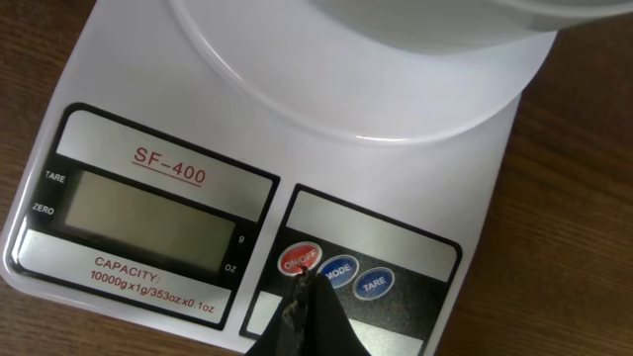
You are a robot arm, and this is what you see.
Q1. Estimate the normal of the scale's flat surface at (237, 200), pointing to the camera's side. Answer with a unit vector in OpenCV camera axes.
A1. x=0.15, y=0.05, z=-0.99

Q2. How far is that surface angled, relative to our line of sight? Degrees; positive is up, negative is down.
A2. -7

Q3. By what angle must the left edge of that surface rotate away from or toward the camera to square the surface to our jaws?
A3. Turn it 9° away from the camera

